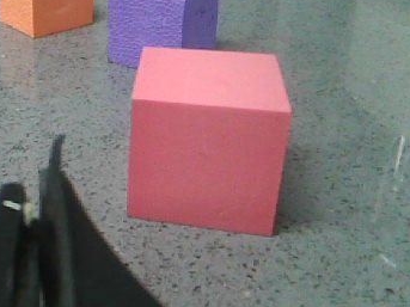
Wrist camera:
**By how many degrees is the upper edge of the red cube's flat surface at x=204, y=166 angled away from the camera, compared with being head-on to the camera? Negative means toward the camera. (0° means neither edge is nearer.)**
-32

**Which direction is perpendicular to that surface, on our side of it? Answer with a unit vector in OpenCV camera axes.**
(-0.02, 0.52, -0.86)

